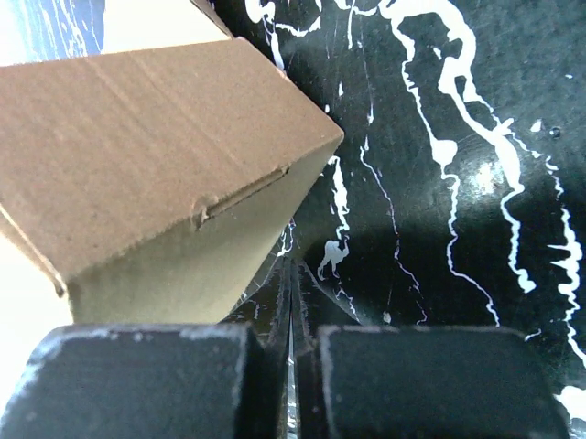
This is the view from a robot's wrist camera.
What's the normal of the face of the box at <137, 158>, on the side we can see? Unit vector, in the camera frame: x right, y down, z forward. x=0.41, y=-0.55, z=-0.73
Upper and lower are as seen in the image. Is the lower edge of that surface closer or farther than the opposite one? Closer
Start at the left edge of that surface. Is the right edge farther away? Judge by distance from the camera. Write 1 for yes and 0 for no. 1
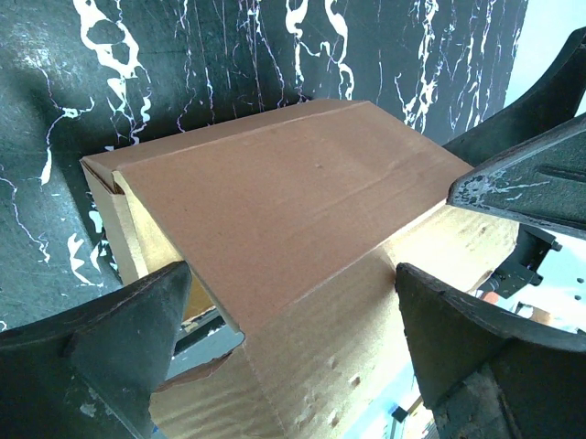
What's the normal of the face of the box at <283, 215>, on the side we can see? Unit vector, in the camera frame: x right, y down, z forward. x=0.16, y=-0.72, z=-0.67
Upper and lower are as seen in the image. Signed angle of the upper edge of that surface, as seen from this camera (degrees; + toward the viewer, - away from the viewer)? -47
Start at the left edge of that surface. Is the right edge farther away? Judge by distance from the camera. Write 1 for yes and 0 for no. 1
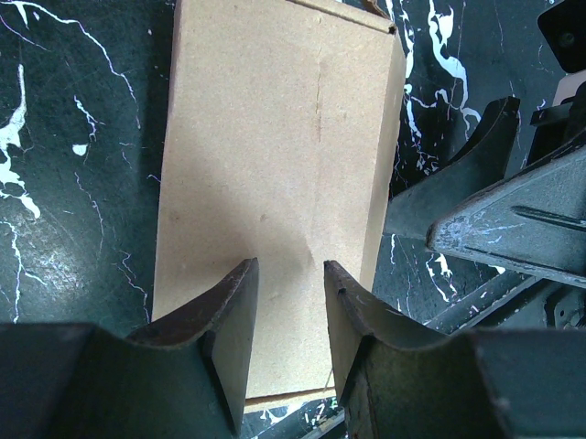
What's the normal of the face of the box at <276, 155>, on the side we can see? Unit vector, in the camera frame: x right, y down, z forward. x=0.37, y=0.18, z=-0.91
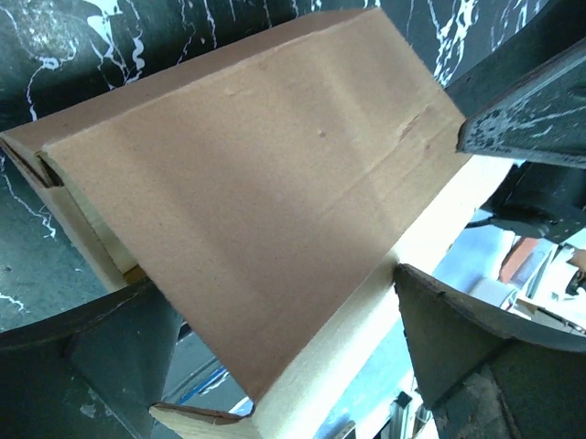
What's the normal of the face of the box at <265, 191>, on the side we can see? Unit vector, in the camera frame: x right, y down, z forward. x=0.36, y=-0.35, z=-0.86
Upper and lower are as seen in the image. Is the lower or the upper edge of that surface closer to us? The lower edge
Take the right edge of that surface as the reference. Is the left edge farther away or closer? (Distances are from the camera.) Closer
